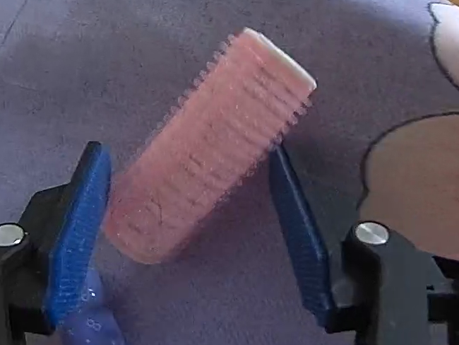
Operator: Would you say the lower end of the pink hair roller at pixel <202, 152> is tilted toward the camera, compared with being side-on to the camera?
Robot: no
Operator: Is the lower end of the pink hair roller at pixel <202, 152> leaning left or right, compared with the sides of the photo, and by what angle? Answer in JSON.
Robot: {"direction": "left", "degrees": 39}
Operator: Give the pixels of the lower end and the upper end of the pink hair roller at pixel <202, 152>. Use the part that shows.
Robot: <119, 251> and <282, 50>
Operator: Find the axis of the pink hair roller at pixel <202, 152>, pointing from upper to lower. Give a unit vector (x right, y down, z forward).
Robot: x=-0.62, y=0.75, z=0.25
